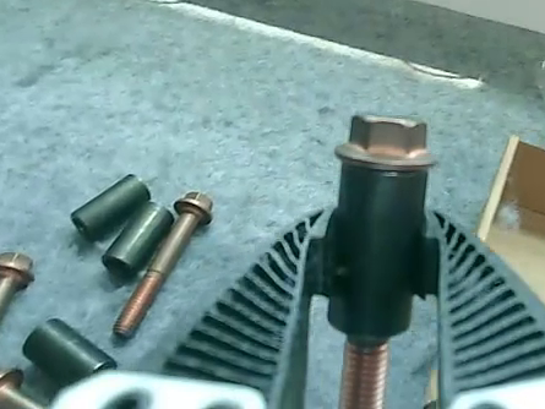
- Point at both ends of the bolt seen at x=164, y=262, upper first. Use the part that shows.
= x=204, y=194 and x=120, y=336
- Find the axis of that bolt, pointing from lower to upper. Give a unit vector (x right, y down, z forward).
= (0.35, -0.78, 0.52)
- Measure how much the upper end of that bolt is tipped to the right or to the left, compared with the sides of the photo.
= right by 31 degrees
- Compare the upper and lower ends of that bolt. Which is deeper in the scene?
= upper
